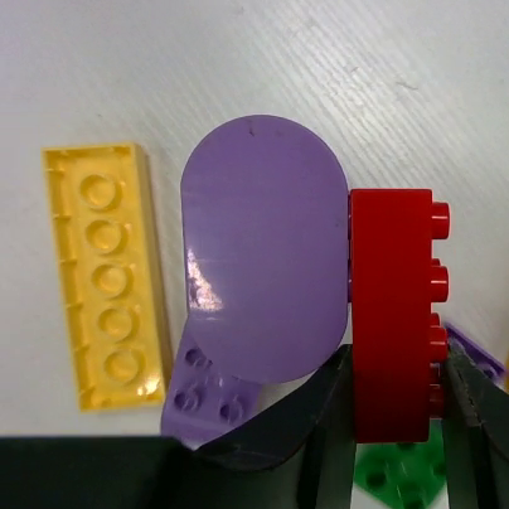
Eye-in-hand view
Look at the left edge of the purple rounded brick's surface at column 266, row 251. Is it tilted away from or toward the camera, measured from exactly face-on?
Away.
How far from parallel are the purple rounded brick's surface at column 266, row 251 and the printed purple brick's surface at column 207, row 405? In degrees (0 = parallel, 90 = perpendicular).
4°.
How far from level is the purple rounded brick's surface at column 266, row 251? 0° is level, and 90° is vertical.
7°.
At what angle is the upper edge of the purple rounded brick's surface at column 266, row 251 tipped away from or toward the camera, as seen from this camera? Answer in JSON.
{"direction": "toward", "degrees": 6}
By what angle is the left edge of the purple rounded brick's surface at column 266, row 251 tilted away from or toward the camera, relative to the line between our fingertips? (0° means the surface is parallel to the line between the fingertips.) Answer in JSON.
{"direction": "toward", "degrees": 3}
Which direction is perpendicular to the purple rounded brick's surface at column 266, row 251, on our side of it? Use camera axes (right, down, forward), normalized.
[-0.25, 0.11, -0.96]
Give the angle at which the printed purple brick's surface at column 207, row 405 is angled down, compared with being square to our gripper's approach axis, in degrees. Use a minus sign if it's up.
-43
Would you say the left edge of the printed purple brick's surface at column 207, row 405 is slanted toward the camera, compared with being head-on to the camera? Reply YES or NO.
NO
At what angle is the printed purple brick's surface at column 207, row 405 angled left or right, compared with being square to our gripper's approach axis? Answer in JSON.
{"direction": "right", "degrees": 2}
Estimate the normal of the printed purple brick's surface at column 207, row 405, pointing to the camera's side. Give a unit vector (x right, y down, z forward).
[-0.27, 0.04, -0.96]
